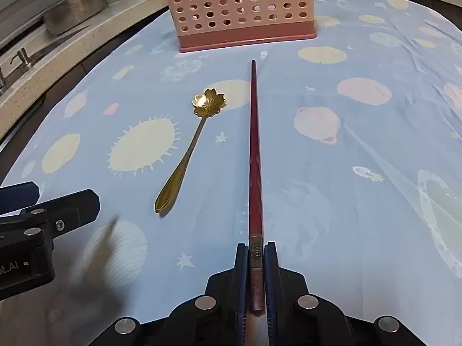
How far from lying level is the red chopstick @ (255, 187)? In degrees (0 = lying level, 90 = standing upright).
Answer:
2°.
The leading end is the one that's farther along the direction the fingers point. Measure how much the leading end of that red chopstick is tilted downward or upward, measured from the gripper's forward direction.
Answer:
Upward by 37°.
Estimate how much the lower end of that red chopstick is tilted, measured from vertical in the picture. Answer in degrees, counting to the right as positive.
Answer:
1
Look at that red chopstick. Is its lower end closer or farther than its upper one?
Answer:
Closer.
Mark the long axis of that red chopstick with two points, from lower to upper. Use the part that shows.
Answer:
(257, 315) and (253, 60)
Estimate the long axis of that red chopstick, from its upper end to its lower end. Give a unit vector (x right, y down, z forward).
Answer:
x=-0.05, y=0.75, z=-0.66
